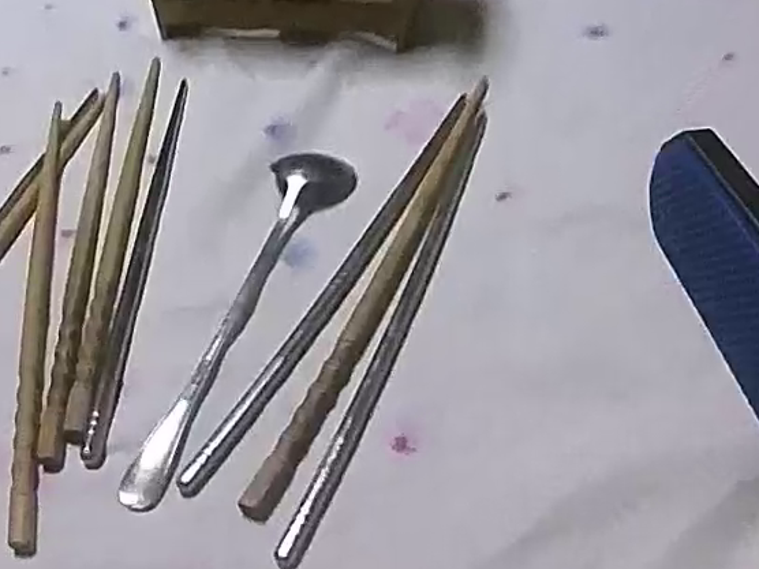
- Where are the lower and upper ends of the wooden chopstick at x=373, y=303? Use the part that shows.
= x=250, y=519 and x=482, y=78
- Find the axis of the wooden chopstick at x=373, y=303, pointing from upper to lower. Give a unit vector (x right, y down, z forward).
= (-0.36, 0.73, -0.58)
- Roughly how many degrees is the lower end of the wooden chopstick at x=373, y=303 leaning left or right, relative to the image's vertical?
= Left by 28 deg.
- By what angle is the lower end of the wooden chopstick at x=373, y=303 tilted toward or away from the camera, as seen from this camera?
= Toward by 38 deg.
